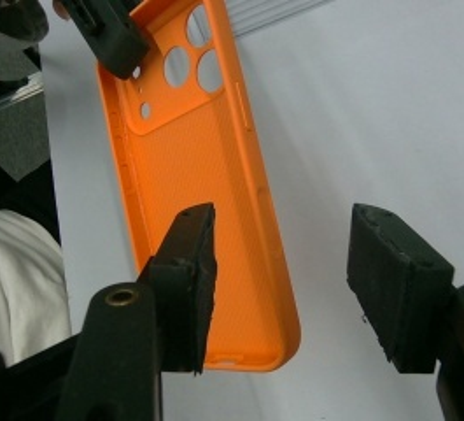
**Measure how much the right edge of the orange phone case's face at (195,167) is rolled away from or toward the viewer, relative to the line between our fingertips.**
33° toward

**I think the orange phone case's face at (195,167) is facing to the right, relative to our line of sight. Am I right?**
no

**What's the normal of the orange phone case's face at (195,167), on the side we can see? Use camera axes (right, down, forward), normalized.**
[-0.58, 0.14, -0.80]

